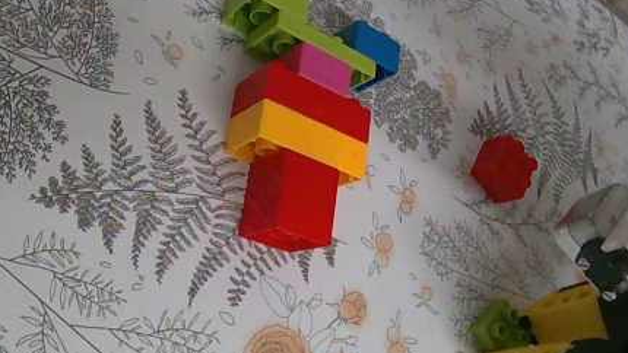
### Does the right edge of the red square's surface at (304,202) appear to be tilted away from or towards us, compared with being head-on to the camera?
away

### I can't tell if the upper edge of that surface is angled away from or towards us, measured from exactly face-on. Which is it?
away

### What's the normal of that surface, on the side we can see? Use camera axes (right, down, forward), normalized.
x=0.59, y=-0.20, z=-0.78

